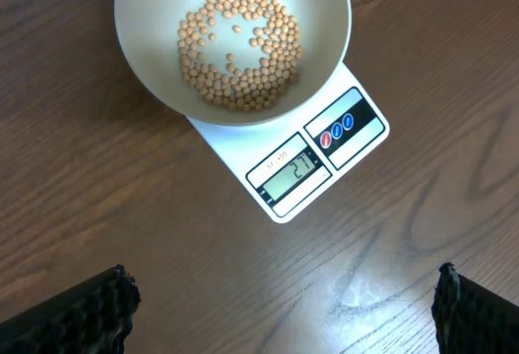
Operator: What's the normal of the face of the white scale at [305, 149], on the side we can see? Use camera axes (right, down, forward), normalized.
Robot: x=0.06, y=0.03, z=-1.00
